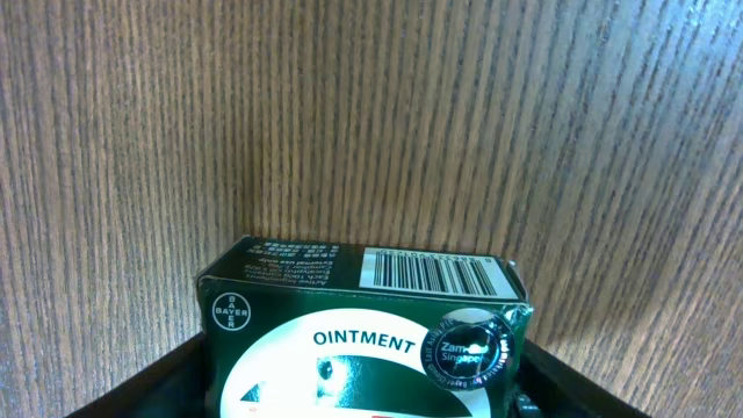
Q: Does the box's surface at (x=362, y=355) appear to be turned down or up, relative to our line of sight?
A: Down
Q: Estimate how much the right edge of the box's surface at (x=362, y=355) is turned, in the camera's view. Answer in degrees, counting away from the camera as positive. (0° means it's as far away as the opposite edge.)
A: -4
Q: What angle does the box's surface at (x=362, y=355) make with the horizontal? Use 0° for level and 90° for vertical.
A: 9 degrees
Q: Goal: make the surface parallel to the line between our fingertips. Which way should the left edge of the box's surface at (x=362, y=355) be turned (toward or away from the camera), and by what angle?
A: Turn it toward the camera by 3 degrees
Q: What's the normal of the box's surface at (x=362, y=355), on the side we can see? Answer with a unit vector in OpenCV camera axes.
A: (-0.05, 0.13, -0.99)
